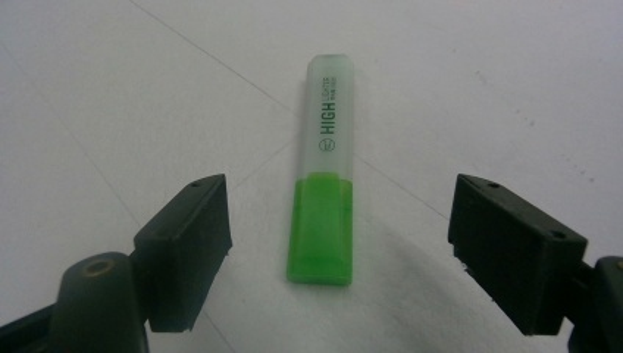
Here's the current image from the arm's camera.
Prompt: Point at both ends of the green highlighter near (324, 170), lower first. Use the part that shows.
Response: (321, 284) and (328, 54)

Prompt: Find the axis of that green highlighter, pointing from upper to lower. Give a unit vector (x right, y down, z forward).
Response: [-0.05, 0.84, -0.54]

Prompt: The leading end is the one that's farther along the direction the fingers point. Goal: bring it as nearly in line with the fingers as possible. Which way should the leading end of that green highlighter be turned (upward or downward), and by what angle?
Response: Turn it down by 40 degrees.

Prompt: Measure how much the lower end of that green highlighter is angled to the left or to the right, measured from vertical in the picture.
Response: Left by 2 degrees.

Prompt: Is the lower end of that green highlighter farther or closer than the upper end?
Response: Closer.

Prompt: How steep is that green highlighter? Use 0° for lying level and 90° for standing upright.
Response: 0 degrees.

